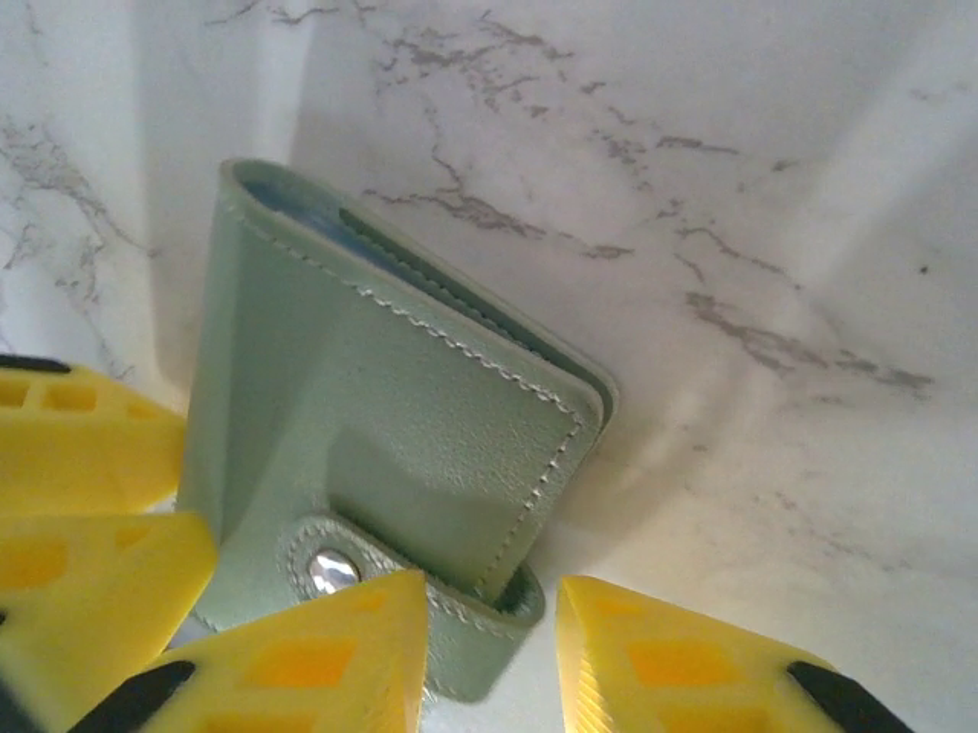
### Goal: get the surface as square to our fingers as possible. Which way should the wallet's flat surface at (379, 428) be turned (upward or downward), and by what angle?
Turn it 5 deg downward.

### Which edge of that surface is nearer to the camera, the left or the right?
The right edge.

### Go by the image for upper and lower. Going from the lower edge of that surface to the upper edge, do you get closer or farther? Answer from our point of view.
Closer.

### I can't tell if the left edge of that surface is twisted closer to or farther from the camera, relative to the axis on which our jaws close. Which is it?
Farther from the camera.

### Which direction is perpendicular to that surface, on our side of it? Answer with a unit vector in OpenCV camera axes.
[-0.39, 0.30, -0.87]

